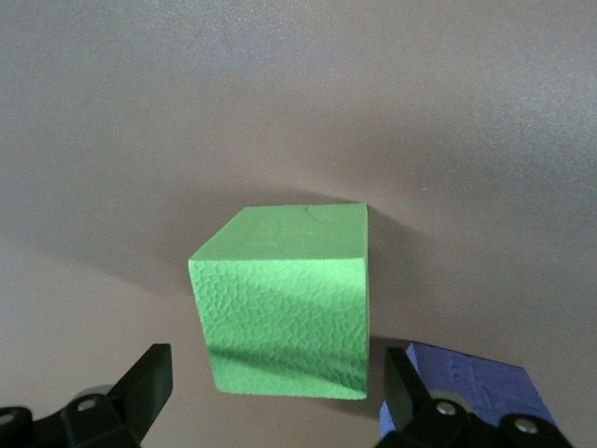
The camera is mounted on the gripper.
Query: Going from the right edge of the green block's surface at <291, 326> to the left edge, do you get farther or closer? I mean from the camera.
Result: farther
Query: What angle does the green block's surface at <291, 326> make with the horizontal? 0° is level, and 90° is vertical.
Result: 1 deg
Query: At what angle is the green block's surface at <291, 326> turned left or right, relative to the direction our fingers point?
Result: left by 9 deg
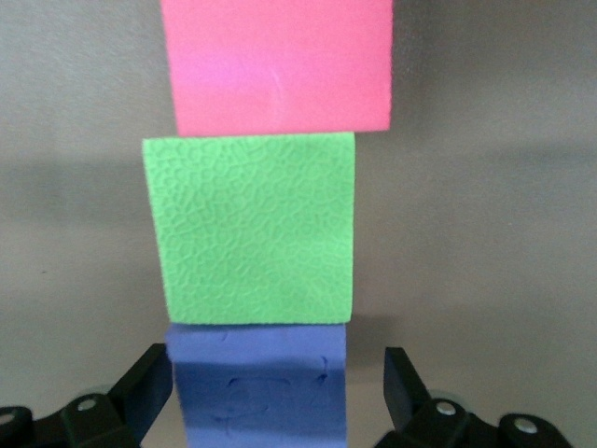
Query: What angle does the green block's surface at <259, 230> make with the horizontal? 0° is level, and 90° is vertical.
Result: 2 deg
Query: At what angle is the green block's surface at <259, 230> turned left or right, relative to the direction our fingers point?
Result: left by 2 deg
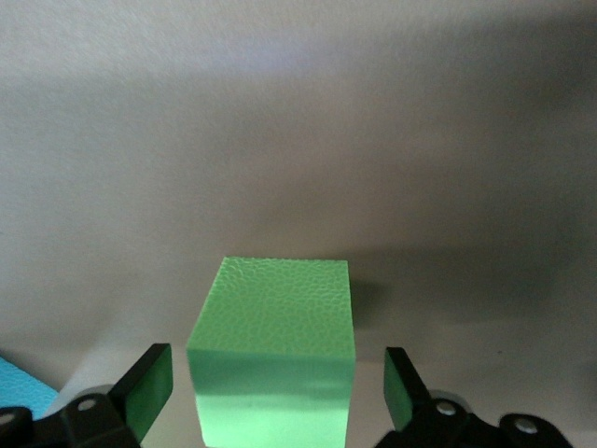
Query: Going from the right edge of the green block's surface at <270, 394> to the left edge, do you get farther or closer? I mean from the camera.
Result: farther
